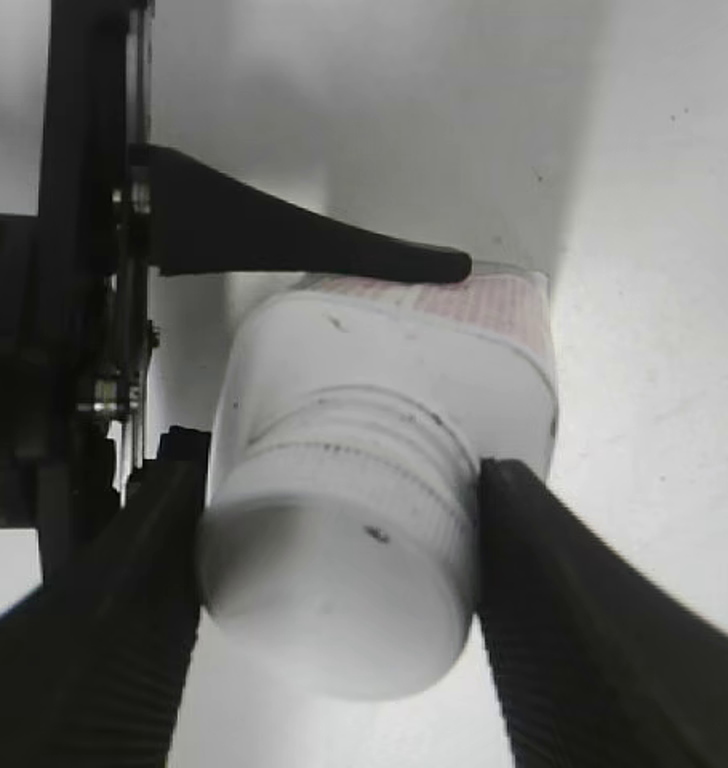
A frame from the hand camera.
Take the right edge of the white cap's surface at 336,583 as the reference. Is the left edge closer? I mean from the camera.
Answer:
nope
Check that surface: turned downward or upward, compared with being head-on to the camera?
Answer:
downward
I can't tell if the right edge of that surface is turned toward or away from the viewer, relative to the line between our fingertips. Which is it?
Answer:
toward the viewer
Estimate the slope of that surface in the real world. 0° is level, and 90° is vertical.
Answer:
2 deg
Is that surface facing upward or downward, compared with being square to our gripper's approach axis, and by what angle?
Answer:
upward by 6 deg
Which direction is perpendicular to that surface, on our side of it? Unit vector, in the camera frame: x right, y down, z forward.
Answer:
(-0.19, 0.34, -0.92)
